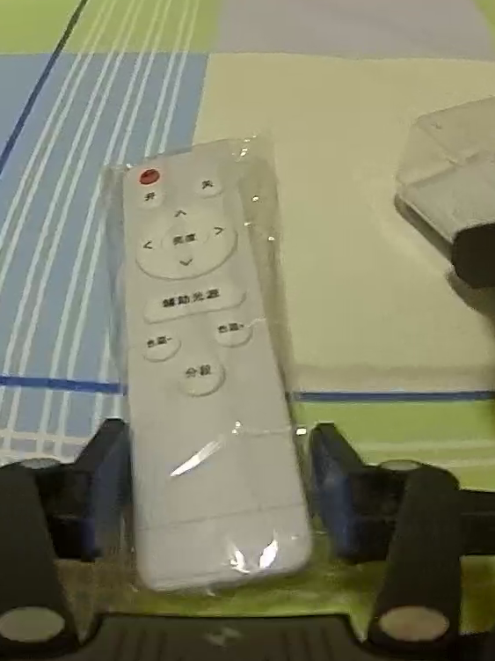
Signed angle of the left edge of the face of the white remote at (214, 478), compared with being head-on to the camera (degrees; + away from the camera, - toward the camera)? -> 7
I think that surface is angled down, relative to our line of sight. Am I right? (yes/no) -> no
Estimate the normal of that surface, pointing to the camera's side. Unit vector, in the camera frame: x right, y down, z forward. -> x=-0.08, y=-0.53, z=-0.85
